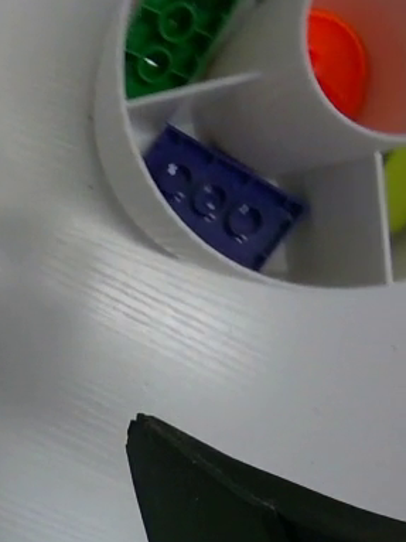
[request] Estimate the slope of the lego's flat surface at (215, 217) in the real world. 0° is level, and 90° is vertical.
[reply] 15 degrees.
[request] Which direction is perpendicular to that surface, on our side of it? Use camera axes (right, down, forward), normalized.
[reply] [0.07, -0.05, -1.00]
